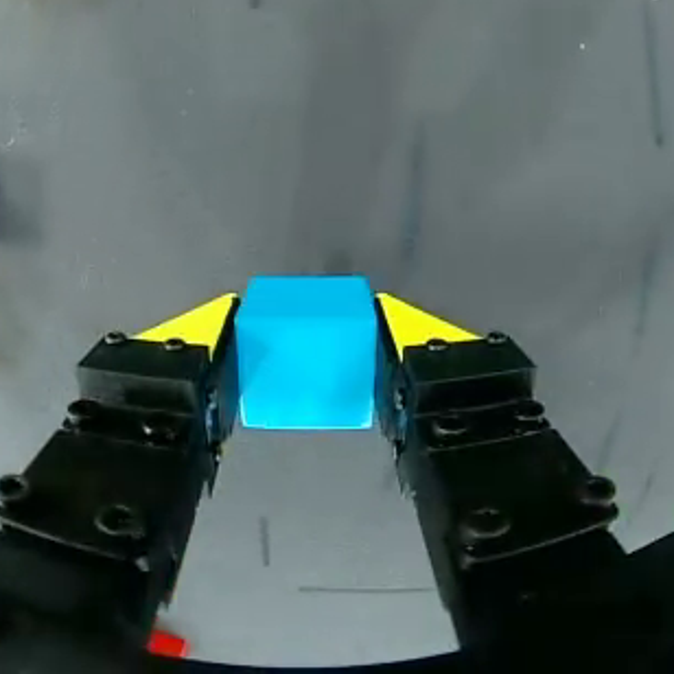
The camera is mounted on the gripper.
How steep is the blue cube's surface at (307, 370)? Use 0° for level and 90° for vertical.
7°
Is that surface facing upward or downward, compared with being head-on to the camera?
Down
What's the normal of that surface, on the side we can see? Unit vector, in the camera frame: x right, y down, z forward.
(0.03, 0.32, -0.95)
